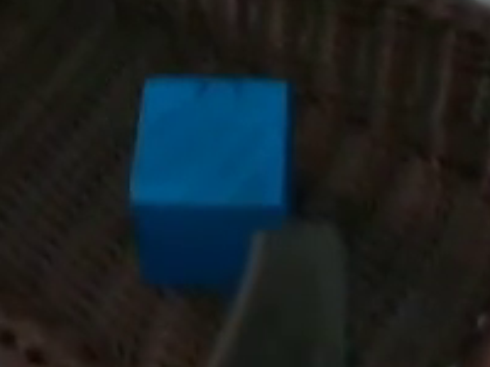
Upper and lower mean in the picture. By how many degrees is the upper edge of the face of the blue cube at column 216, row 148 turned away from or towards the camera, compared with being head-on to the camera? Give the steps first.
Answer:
Normal (right, down, forward): [-0.07, -0.54, -0.84]
Result: Away from the camera by 34 degrees
